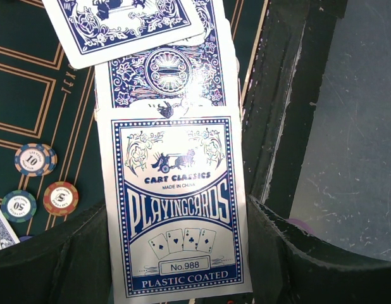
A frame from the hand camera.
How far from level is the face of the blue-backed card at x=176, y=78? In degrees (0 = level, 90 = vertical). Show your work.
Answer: Normal (right, down, forward): (0.24, -0.04, -0.97)
Up: (0.18, 0.00, -0.98)
Result: 4 degrees
